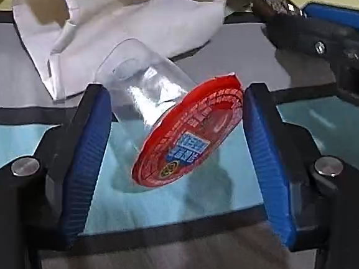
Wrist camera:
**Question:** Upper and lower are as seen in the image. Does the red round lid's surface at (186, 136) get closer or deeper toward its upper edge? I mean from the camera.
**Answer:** closer

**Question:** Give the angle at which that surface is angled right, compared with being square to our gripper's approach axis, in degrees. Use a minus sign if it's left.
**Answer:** 38

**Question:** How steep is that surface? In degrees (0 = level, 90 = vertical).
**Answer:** 76 degrees

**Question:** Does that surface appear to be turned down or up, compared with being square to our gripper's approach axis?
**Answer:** down

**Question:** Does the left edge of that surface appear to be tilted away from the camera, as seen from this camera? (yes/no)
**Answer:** no

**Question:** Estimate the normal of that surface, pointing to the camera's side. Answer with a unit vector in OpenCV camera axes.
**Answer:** x=0.60, y=0.67, z=-0.43

